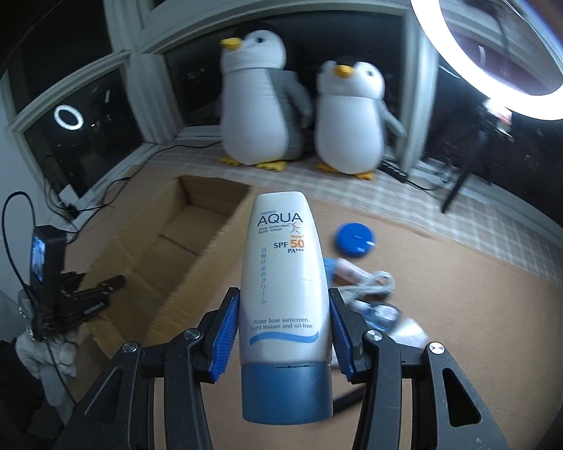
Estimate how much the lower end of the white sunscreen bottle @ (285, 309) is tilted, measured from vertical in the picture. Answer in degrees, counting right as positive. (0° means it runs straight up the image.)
1
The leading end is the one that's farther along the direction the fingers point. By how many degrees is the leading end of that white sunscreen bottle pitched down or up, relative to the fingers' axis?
41° up
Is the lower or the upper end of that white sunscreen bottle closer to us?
the lower end
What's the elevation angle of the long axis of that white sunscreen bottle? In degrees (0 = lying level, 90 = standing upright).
6°
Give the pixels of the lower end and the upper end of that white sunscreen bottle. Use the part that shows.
(287, 424) and (282, 192)
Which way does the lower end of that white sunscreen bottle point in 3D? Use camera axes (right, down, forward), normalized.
(0.02, 0.79, -0.61)
